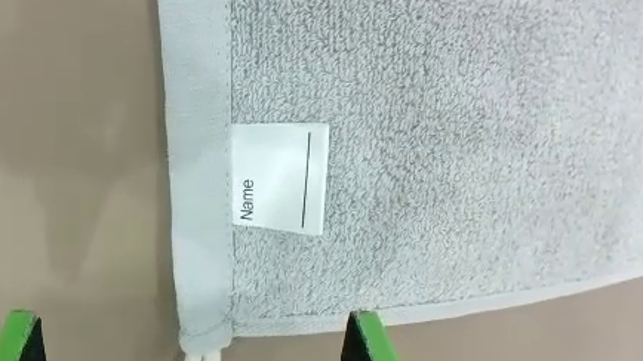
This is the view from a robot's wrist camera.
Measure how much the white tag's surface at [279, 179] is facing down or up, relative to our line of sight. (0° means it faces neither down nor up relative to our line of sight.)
down by 24°
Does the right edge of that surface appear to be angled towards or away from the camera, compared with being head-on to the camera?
away from the camera
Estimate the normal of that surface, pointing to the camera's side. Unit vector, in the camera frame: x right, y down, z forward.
[0.27, 0.41, -0.87]
